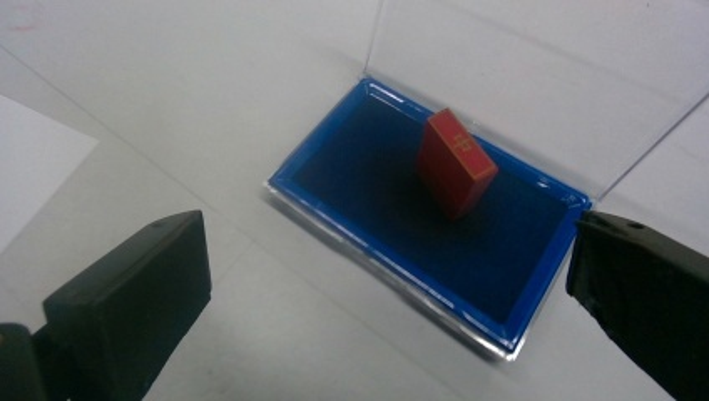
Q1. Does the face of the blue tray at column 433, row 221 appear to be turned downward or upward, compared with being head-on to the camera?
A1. up

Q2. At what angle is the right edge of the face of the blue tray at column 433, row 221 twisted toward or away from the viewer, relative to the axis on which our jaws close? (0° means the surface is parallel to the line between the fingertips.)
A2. 2° toward

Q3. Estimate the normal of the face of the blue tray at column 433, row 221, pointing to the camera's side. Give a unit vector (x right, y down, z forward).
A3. (-0.03, -0.41, -0.91)

